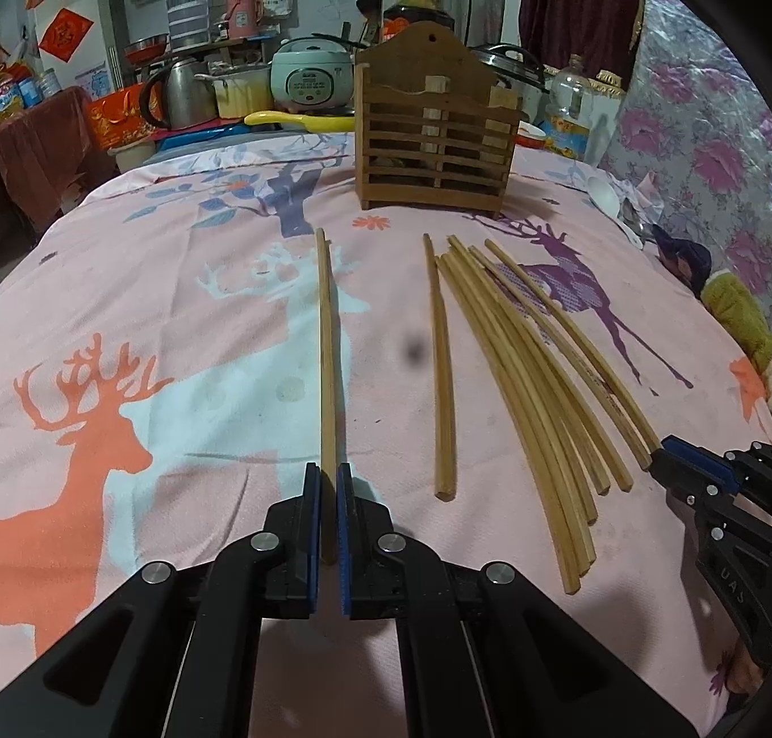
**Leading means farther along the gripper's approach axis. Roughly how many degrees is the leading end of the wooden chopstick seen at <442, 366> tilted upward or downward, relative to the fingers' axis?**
36 degrees upward

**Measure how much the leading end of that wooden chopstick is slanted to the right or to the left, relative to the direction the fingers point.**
12 degrees to the right

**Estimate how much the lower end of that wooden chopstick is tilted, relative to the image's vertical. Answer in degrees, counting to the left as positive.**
-4

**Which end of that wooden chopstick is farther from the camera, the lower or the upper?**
the upper end

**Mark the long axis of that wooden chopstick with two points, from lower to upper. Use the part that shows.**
<446, 501> and <428, 233>

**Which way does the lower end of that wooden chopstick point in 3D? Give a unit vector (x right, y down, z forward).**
(-0.06, 0.74, -0.67)

